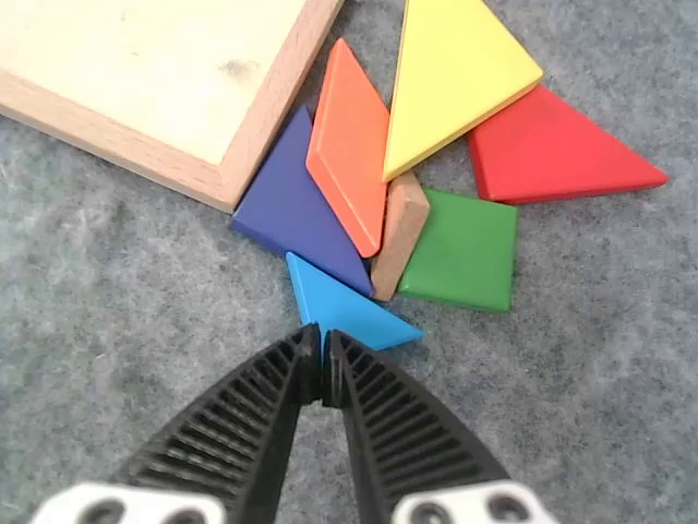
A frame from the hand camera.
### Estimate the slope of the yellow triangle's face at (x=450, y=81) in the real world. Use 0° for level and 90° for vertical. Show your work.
Normal (right, down, forward): (0.15, -0.21, -0.97)
Up: (0.13, -0.21, -0.97)
Result: 1°

